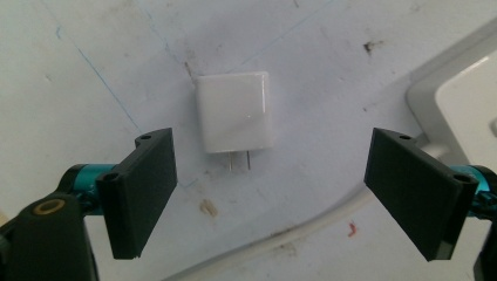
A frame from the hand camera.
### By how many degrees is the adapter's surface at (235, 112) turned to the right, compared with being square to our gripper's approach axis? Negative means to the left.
-1

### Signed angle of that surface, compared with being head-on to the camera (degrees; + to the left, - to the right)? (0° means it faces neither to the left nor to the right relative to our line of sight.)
4

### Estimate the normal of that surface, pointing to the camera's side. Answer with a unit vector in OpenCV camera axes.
(-0.01, 0.13, -0.99)

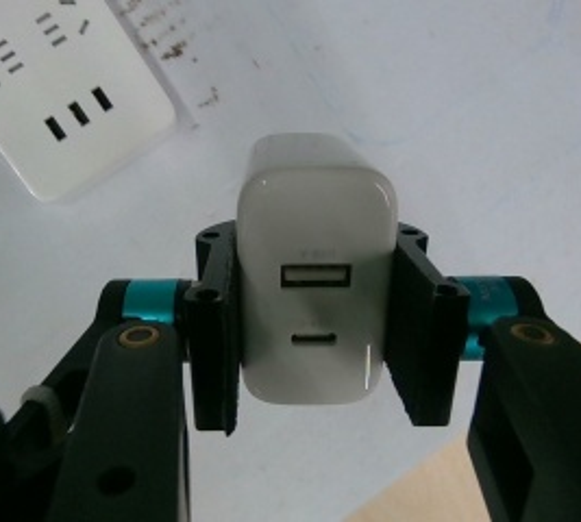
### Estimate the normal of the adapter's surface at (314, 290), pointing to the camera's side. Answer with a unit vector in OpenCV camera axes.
(0.06, 0.31, -0.95)

